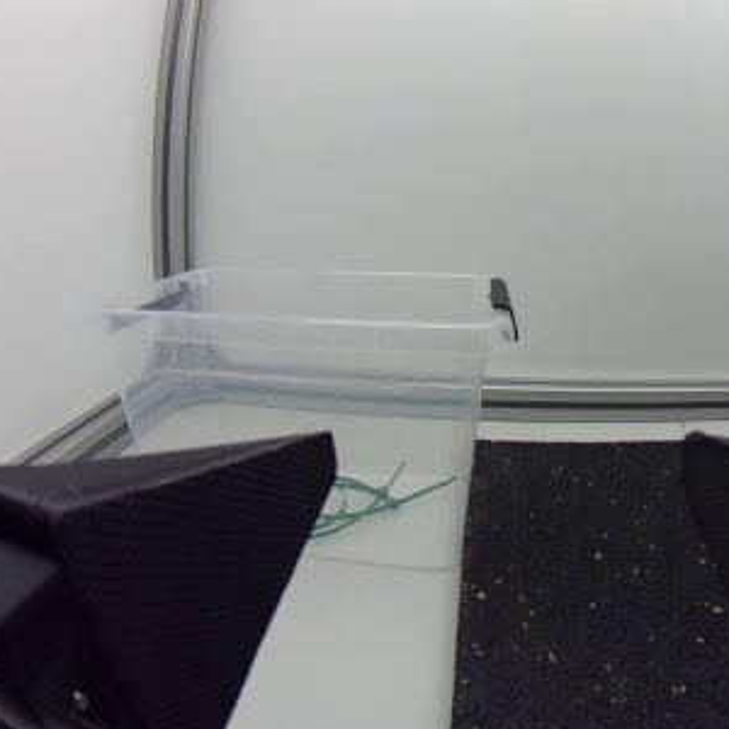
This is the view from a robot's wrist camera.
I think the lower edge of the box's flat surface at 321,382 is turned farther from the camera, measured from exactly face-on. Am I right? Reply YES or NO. YES
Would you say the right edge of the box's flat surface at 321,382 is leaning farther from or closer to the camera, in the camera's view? closer
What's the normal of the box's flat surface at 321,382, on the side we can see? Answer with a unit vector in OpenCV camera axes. [-0.21, 0.58, -0.78]
